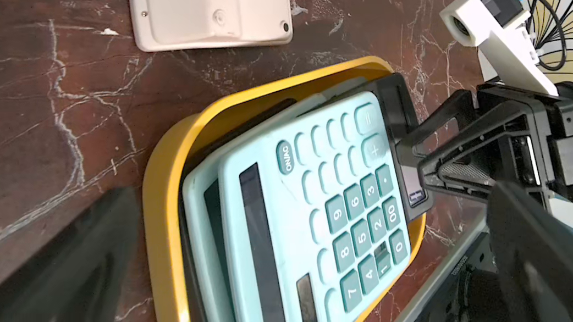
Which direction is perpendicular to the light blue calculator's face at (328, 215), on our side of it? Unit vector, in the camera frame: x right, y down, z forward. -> [0.60, 0.06, -0.80]
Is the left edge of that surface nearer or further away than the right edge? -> nearer
